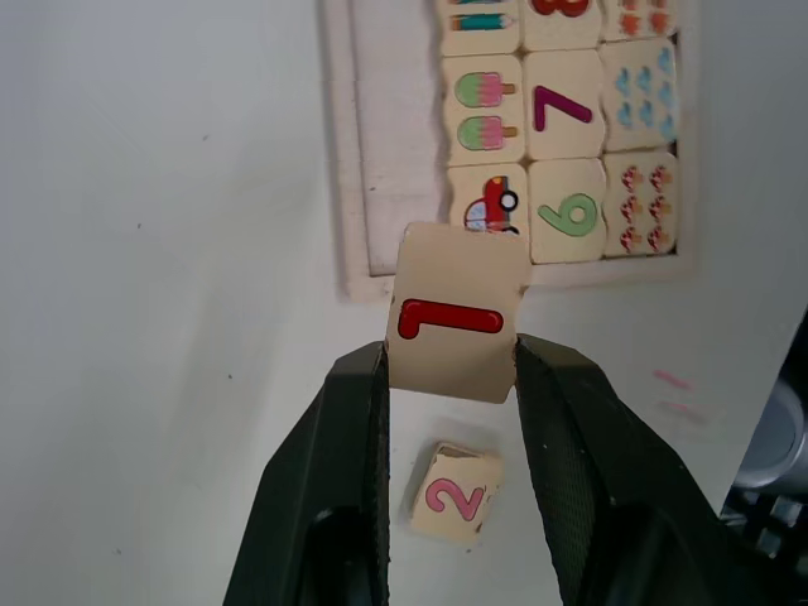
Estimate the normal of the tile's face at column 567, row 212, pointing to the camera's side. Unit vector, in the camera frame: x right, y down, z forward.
[0.10, 0.16, -0.98]

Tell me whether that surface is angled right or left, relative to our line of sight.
right

